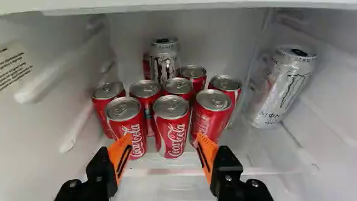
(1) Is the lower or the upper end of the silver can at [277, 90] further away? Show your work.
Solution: Ends: upper [302, 46]; lower [256, 127]
Axis, lower to upper (right, down, forward): [0.06, -0.81, -0.58]
Result: lower
